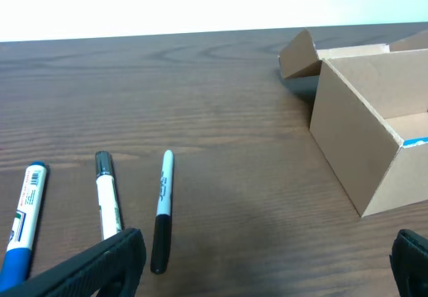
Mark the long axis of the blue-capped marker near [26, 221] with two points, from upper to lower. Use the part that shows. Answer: [36, 161] and [13, 288]
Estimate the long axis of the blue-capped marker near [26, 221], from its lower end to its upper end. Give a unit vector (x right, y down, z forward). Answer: (-0.29, -0.68, 0.68)
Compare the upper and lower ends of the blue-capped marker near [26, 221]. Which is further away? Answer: The upper end.
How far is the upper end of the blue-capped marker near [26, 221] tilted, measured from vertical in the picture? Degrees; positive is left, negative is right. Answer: -10
